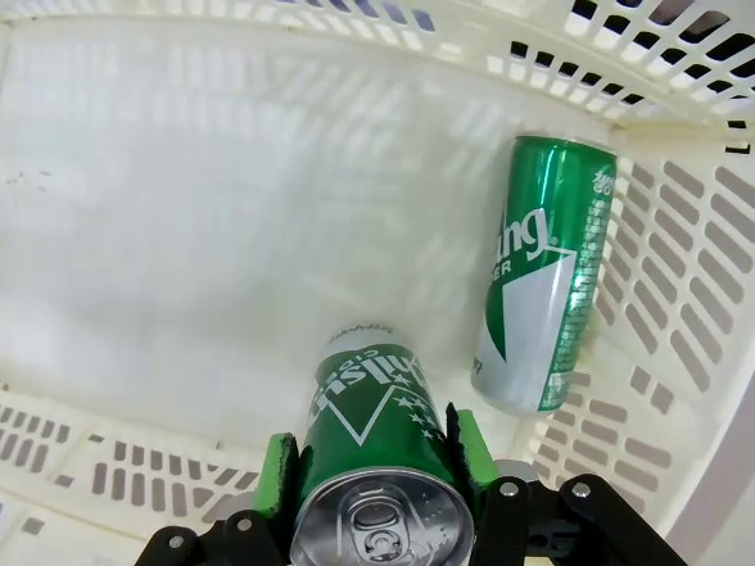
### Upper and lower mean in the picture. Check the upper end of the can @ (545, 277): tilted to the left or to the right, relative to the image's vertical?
Right.

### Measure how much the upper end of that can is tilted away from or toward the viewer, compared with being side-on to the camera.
7 deg toward.

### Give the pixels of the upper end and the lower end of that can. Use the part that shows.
(562, 138) and (516, 413)

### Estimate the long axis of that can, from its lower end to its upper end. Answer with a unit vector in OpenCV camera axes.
[0.11, -0.98, -0.18]

